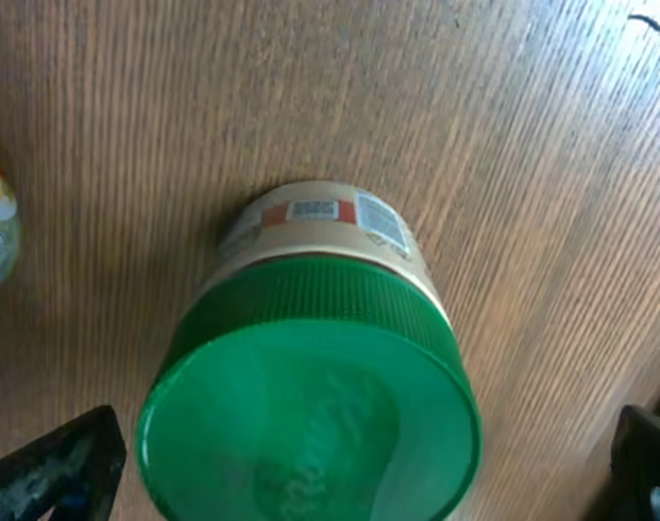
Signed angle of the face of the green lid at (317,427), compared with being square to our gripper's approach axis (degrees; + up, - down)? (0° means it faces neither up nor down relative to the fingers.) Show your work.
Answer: Normal (right, down, forward): (-0.01, 0.39, -0.92)
Fingers: (0.09, -0.42, 0.90)
Result: 1
